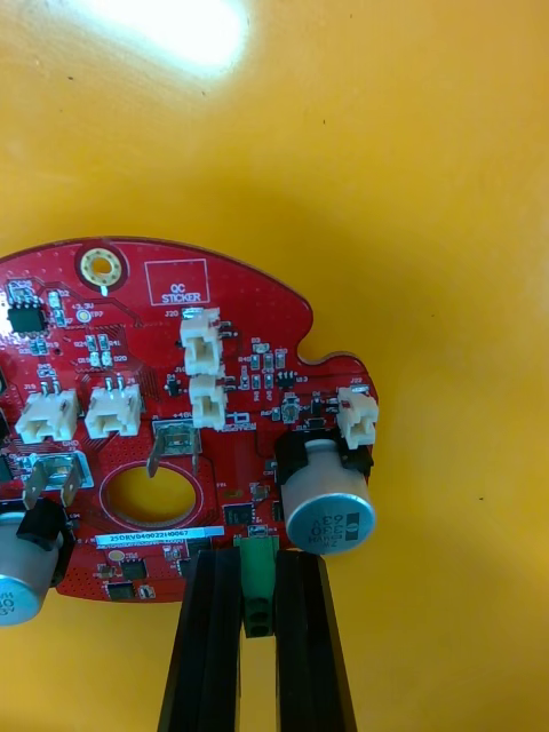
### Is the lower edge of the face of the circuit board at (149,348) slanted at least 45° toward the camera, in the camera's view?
Nope

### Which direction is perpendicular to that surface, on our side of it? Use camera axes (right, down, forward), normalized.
(0.11, 0.46, -0.88)

